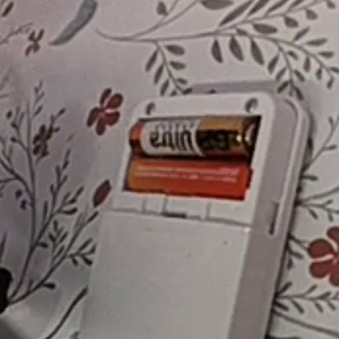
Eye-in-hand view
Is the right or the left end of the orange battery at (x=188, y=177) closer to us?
The right end.
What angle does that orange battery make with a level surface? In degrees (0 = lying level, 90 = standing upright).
2°.
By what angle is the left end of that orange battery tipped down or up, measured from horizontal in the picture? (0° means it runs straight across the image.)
Up by 4°.
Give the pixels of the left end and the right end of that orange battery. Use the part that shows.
(x=127, y=174) and (x=250, y=182)
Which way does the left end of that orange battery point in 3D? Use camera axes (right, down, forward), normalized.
x=-0.71, y=-0.04, z=0.70
